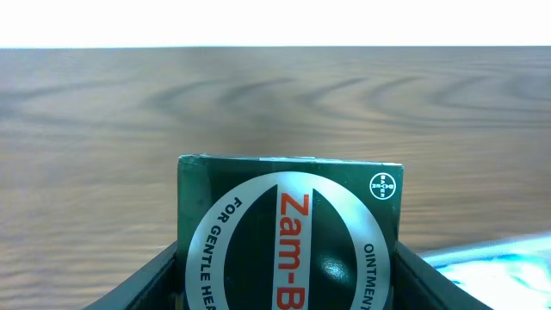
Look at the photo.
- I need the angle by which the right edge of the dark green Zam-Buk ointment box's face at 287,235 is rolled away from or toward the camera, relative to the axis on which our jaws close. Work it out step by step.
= Normal (right, down, forward): (0.03, -0.04, -1.00)
Line between the fingertips: (1.00, 0.01, -0.01)
Result: 2 deg away.
